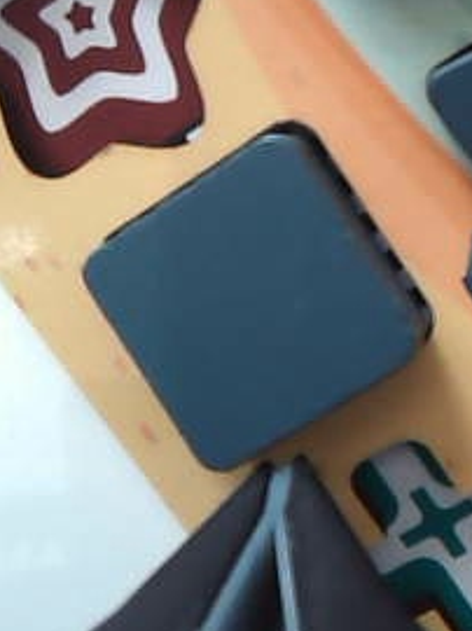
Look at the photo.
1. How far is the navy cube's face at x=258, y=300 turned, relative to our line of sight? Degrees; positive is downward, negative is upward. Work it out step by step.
Normal (right, down, forward): [-0.18, 0.22, -0.96]
Result: 12
